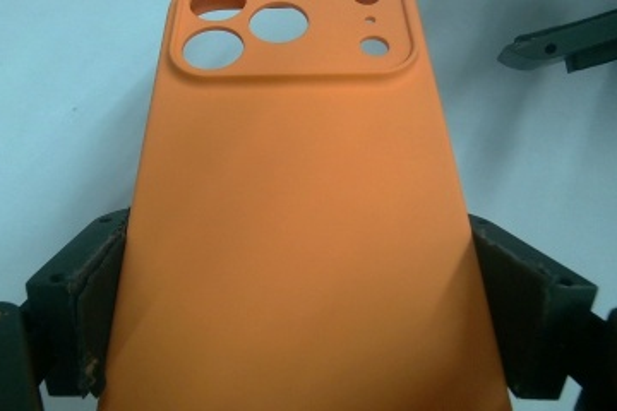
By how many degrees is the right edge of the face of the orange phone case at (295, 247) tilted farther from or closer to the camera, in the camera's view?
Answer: farther from the camera by 5 degrees
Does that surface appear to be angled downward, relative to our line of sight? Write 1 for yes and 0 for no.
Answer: 0
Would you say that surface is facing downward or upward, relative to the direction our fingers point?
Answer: upward
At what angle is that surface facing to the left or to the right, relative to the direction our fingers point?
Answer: to the left by 1 degree
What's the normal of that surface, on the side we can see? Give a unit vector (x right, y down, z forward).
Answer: (0.12, -0.30, -0.95)
